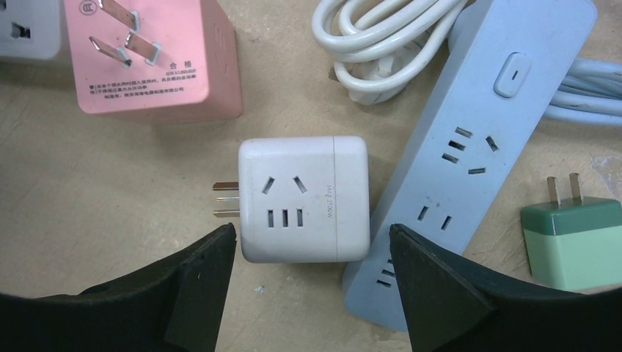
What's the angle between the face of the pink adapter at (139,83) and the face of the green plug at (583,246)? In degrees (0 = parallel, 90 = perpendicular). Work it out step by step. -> Normal (right, down, forward): [-0.04, 0.00, -1.00]
Other normal: [-0.06, 0.02, -1.00]
Result: 1°
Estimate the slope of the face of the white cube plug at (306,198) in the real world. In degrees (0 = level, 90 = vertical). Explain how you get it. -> Normal (right, down, forward): [-0.04, -0.01, -1.00]
Up: [-0.05, -0.02, -1.00]
Result: 1°
